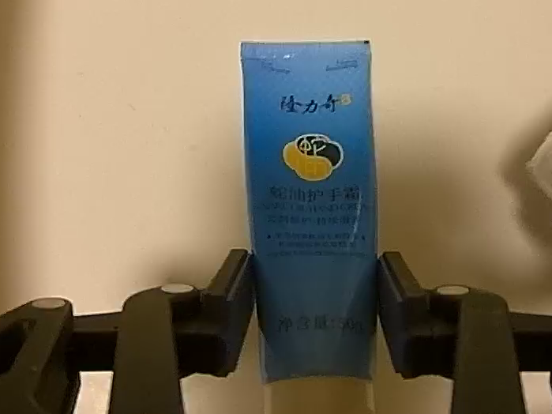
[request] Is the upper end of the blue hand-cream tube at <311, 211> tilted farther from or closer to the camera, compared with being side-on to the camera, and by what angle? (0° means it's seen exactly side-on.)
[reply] 1 degree closer.
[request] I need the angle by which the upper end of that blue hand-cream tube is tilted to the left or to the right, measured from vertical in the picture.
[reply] 2 degrees left.
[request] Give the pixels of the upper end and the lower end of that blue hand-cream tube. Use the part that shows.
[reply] <305, 39> and <317, 381>
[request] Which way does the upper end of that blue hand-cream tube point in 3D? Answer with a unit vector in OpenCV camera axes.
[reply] [-0.03, -1.00, -0.01]
